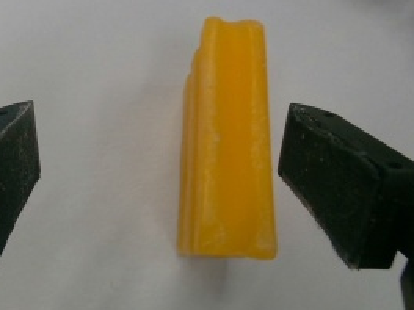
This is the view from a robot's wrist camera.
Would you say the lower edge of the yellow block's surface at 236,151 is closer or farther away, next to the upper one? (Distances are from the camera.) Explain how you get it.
Normal (right, down, forward): x=0.18, y=-0.30, z=-0.94
Result: Closer
